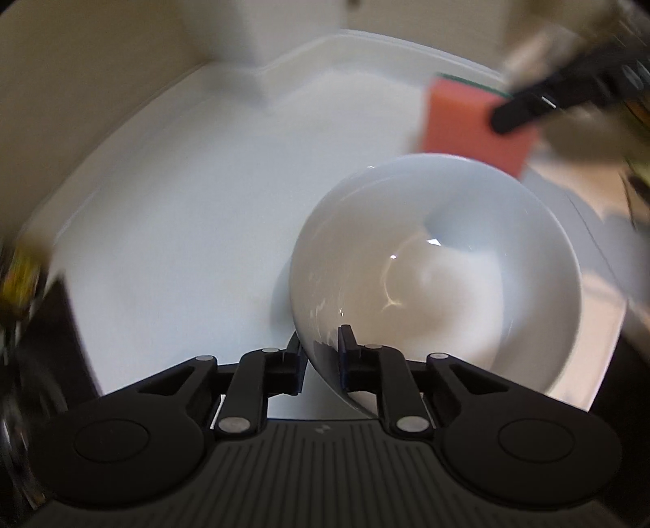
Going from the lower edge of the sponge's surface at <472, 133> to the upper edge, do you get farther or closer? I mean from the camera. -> closer
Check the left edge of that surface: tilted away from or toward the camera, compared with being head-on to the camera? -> away
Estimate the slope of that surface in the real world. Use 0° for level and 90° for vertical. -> 78°
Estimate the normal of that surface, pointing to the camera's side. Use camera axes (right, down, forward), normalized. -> x=-0.49, y=0.71, z=-0.51
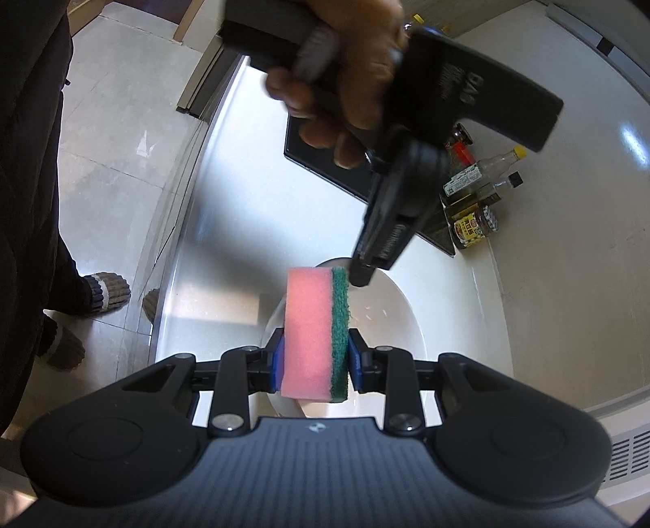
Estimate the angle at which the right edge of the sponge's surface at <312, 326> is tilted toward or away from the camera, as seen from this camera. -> toward by 8°
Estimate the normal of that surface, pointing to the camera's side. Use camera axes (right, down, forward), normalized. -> x=-0.09, y=-0.30, z=-0.95
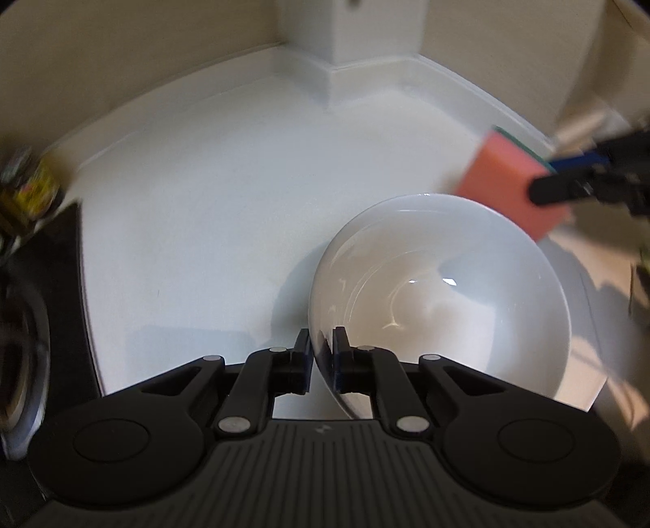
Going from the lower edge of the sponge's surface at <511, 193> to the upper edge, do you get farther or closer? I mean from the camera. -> closer
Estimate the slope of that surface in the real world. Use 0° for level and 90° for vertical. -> 70°
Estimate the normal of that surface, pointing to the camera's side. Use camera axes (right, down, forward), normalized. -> x=-0.58, y=0.48, z=-0.66
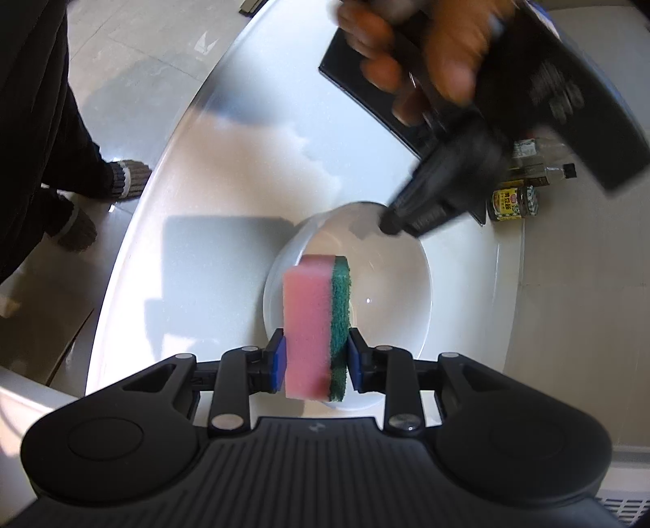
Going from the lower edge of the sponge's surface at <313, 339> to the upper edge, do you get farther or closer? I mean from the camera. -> closer
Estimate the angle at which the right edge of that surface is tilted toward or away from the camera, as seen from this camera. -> toward by 8°
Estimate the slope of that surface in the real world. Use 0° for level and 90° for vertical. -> 42°
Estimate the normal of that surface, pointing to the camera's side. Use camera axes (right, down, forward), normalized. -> x=-0.09, y=0.10, z=-0.99
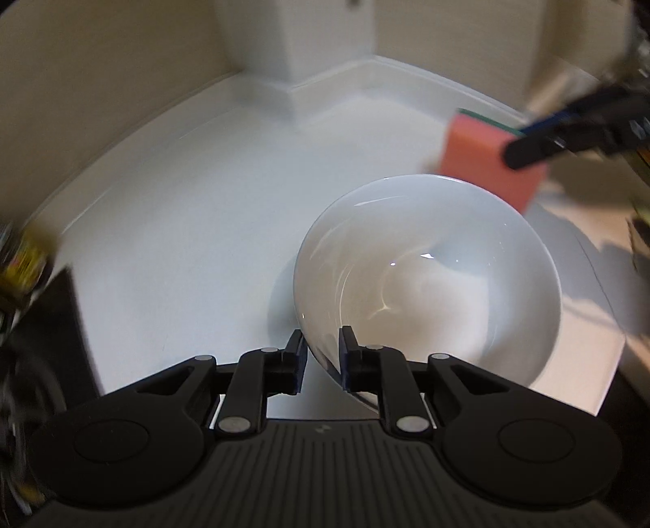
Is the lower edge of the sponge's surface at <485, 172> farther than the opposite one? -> yep
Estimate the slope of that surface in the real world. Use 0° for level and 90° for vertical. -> 64°
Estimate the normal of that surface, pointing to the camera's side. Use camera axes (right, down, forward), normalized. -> x=-0.43, y=0.48, z=-0.77
